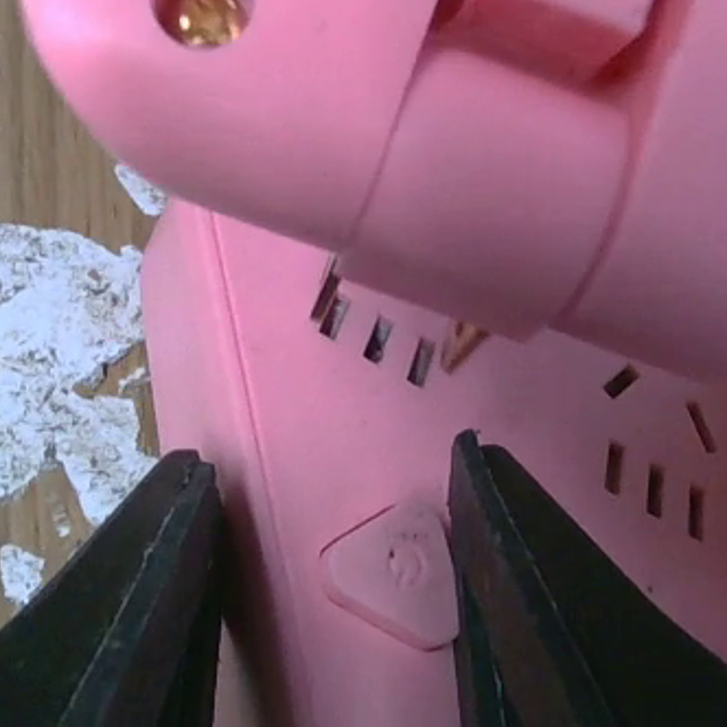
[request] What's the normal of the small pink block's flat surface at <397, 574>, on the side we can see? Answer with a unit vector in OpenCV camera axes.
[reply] (0.36, -0.30, -0.88)
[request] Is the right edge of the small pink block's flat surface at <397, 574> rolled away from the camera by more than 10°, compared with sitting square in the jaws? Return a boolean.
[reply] True
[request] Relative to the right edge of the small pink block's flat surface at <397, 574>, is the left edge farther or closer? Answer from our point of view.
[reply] Closer.
